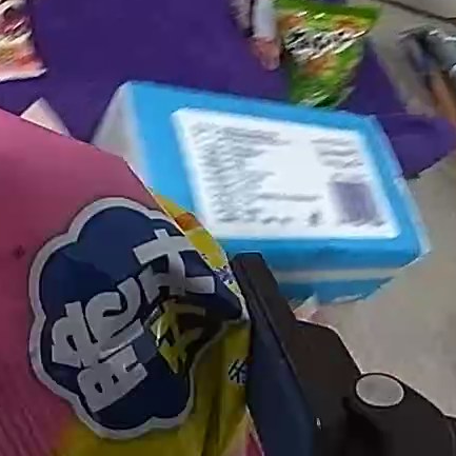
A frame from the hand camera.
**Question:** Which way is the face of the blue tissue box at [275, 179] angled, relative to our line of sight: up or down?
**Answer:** Up

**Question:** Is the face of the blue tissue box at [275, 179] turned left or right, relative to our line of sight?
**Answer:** Right

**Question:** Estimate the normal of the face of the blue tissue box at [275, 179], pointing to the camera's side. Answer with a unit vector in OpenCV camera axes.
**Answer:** [0.50, -0.47, -0.73]

